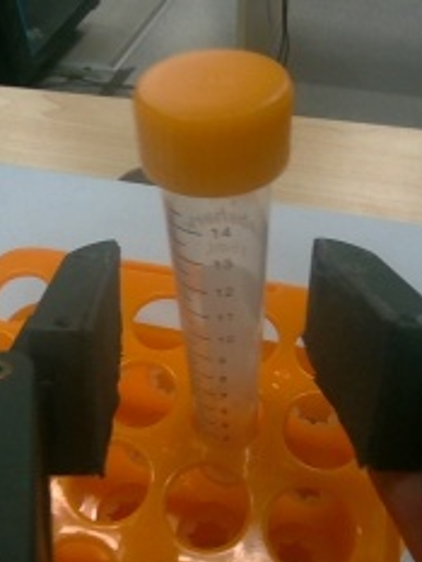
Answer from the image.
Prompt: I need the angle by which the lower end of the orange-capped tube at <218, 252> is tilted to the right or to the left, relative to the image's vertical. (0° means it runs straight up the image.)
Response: 2° to the right.

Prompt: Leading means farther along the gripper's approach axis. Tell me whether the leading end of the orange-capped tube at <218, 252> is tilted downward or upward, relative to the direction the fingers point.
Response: Downward.

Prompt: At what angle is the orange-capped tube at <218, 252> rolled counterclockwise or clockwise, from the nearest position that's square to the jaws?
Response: 6° counterclockwise.

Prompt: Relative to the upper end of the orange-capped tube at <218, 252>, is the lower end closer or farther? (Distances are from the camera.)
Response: Farther.

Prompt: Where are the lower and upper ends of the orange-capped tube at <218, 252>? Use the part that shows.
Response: <225, 445> and <210, 50>

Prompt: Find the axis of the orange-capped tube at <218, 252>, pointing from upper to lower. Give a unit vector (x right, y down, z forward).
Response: x=0.04, y=0.68, z=0.73

